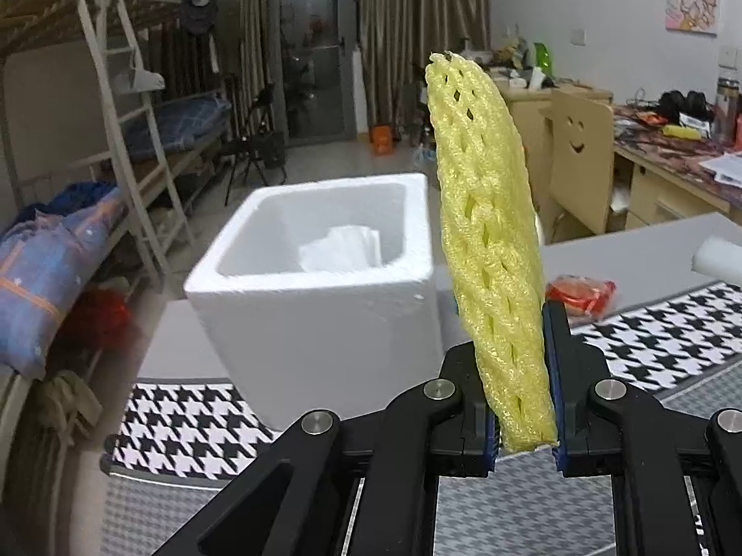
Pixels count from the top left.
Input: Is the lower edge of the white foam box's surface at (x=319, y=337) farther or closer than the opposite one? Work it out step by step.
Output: Normal (right, down, forward): x=-0.07, y=0.60, z=-0.80
Result: farther
